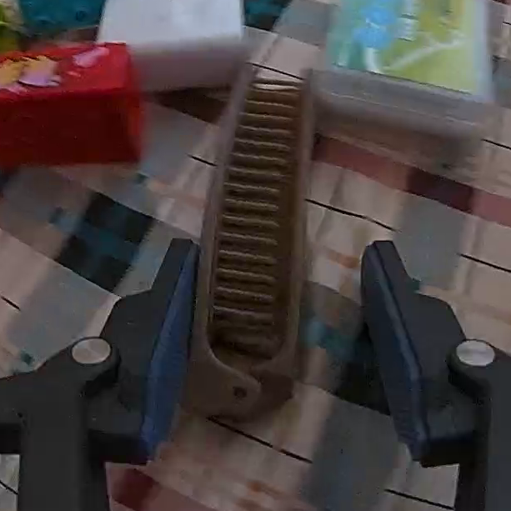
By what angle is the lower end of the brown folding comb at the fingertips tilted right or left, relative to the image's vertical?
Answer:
4° left
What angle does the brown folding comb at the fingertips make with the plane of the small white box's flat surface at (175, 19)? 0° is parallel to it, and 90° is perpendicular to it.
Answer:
3°
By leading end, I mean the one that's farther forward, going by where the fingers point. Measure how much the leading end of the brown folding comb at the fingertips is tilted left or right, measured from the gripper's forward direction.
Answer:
3° right
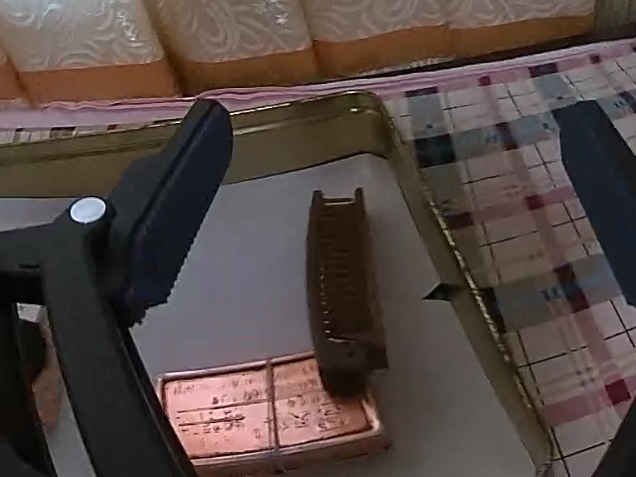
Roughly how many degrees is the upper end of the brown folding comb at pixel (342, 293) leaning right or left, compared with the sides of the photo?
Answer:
3° left
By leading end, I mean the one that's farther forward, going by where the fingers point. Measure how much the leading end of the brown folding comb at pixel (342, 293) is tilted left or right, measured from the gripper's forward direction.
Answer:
7° left
